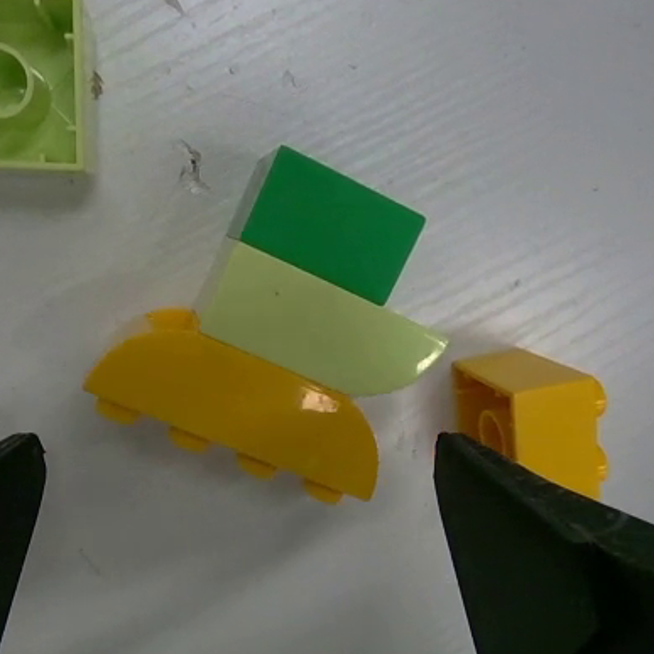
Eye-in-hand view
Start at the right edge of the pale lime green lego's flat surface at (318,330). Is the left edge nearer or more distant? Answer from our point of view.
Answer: Nearer
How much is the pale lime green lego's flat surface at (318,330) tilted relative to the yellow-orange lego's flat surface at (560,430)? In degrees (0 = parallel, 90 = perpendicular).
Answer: 4°
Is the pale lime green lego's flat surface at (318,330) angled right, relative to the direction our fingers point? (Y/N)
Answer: Y
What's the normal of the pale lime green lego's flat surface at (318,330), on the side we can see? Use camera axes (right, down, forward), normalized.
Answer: [0.22, 0.16, -0.96]
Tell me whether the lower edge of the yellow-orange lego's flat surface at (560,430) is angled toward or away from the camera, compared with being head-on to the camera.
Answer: Away
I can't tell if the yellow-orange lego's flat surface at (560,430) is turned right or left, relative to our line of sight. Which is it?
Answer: Right
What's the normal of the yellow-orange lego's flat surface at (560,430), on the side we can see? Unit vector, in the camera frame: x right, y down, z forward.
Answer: [0.26, 0.10, -0.96]
